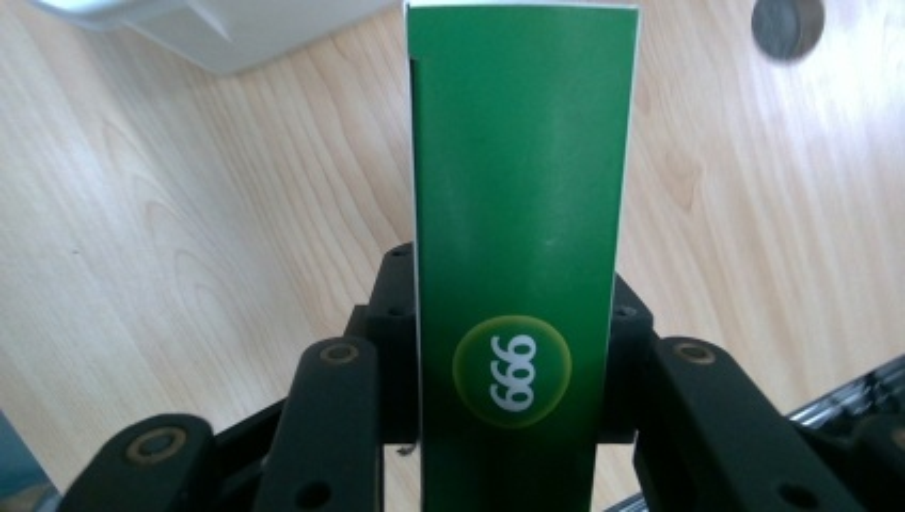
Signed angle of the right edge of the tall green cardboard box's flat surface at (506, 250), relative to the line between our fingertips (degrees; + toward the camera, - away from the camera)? 0
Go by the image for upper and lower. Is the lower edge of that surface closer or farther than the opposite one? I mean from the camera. farther
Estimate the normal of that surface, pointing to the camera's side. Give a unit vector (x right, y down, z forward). x=0.00, y=0.26, z=-0.96
